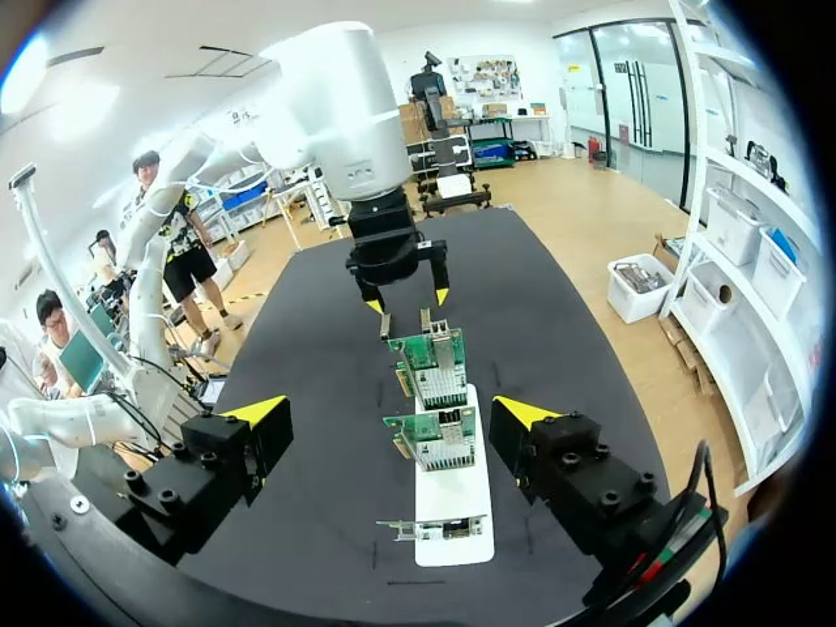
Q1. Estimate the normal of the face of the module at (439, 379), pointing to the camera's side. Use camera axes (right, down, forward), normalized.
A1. [0.07, 0.62, -0.78]

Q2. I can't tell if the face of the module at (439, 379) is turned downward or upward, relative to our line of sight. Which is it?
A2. Downward.

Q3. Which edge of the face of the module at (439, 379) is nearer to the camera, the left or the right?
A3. The left edge.

